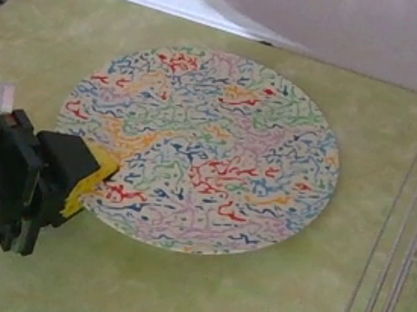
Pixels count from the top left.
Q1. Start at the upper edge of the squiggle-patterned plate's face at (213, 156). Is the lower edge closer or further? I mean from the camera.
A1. Closer.

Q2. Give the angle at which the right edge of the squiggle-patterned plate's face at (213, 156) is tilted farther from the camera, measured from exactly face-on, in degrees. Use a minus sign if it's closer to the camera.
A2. 9

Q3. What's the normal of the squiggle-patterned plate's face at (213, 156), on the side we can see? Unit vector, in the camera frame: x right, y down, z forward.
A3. [0.11, -0.67, -0.73]

